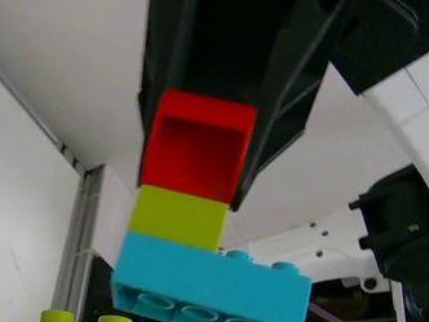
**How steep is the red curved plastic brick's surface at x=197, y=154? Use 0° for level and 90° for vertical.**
78°

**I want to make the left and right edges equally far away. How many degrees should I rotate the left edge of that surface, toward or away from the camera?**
Turn it toward the camera by 4°

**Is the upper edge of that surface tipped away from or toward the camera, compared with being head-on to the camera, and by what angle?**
Toward the camera by 2°

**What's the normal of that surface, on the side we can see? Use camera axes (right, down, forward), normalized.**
x=-0.03, y=0.05, z=-1.00

